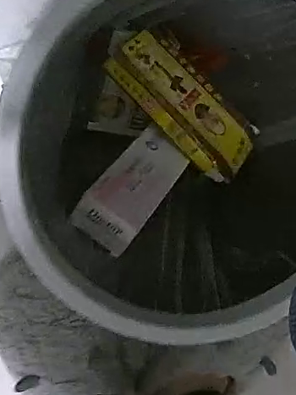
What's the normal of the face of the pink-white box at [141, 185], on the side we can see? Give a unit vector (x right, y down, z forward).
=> (0.47, -0.52, -0.72)
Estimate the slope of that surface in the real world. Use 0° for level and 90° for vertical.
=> 52°.
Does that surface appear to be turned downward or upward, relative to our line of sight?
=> Upward.
